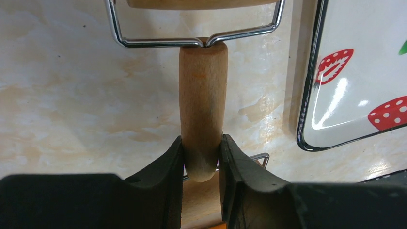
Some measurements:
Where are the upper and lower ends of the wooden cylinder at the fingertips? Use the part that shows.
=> [204, 42] and [201, 181]
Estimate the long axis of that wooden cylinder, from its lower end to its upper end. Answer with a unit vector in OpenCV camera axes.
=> x=0.02, y=-0.86, z=-0.51
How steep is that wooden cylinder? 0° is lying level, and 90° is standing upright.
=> 10 deg
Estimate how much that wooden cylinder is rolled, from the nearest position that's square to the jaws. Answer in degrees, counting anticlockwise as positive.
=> -1
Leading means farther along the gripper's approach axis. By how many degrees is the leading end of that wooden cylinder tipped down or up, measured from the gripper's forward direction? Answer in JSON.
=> {"direction": "up", "degrees": 70}
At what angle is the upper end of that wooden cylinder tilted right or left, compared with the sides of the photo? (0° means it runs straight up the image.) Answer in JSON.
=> {"direction": "right", "degrees": 1}
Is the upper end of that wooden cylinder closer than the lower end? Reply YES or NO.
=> YES
